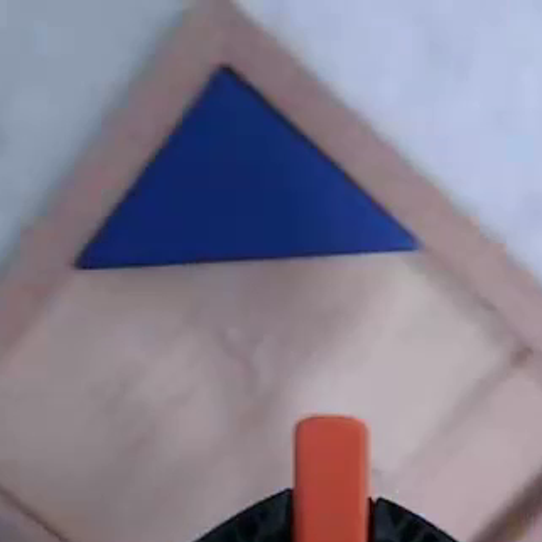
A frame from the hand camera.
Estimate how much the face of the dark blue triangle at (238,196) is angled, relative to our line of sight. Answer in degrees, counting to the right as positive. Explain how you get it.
Normal (right, down, forward): x=-0.11, y=0.05, z=-0.99
Result: -9
